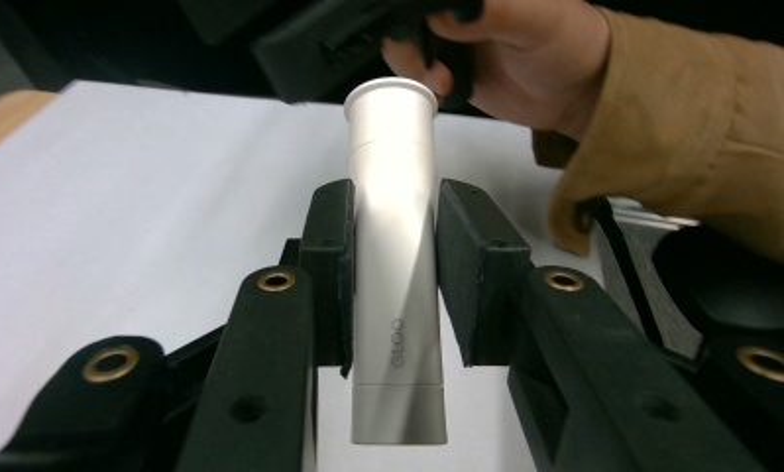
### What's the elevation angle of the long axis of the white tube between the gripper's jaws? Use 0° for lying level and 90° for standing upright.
14°

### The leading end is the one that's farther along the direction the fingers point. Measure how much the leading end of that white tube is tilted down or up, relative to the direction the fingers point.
46° up

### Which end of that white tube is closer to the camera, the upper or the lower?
lower

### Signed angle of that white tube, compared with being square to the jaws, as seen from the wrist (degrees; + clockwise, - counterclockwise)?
2

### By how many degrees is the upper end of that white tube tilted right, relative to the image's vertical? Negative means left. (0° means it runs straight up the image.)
0

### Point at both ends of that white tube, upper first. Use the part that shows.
x=395, y=79 and x=396, y=444

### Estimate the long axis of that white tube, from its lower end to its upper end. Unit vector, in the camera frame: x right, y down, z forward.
x=0.00, y=-0.89, z=0.45

